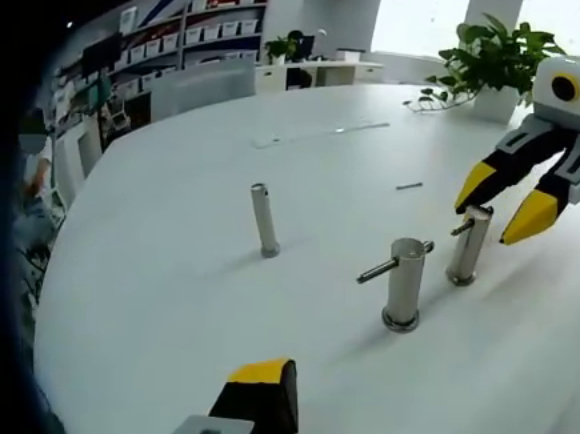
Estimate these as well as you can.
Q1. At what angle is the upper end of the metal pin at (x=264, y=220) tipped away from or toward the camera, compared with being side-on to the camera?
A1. Toward by 34 deg.

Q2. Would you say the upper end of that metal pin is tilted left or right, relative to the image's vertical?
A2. Left.

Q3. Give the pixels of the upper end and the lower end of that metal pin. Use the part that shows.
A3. (x=258, y=183) and (x=272, y=257)

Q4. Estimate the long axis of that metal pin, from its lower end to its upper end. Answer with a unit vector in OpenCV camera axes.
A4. (-0.12, -0.82, -0.56)

